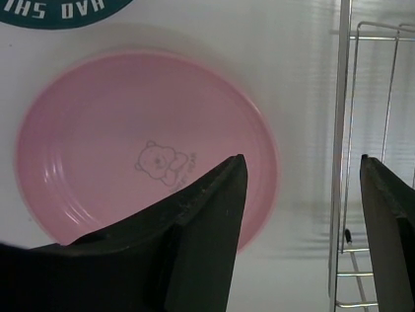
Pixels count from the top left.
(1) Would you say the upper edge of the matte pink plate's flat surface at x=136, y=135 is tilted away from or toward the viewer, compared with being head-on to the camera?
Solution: toward
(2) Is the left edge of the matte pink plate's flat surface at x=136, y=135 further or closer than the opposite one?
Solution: further
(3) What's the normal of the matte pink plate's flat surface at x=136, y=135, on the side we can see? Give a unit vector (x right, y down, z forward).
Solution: [-0.11, 0.43, -0.90]
